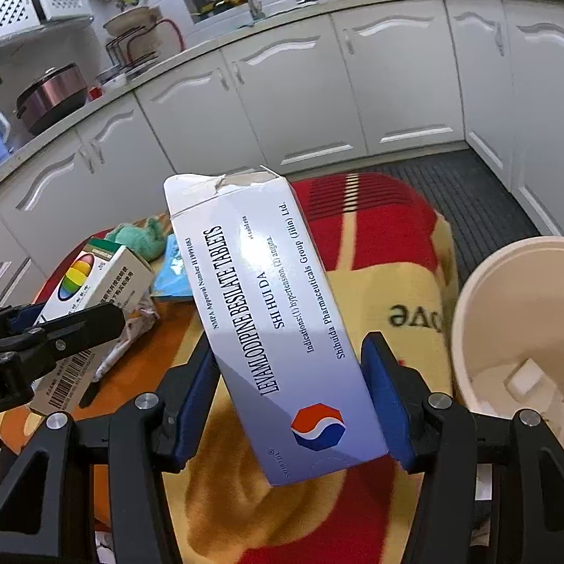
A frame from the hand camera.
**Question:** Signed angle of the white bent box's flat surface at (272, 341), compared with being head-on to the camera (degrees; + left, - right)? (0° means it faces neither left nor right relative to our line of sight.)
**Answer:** 5

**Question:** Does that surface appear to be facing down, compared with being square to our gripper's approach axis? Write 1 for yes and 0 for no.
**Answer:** 0

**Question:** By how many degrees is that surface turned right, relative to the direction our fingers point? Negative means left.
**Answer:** -3

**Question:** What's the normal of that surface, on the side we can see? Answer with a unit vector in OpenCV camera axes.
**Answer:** x=-0.06, y=-0.07, z=-1.00

